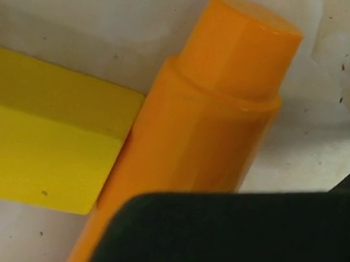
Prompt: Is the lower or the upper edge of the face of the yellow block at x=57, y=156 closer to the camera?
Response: The upper edge

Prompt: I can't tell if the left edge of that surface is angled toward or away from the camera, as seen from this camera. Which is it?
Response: Away from the camera

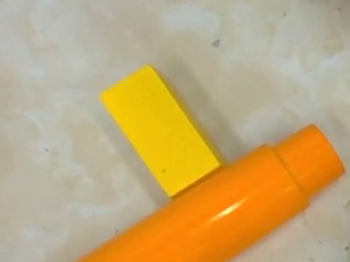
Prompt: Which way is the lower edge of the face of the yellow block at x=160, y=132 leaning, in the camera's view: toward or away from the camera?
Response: Toward the camera

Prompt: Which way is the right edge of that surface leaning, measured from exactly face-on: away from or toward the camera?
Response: Toward the camera

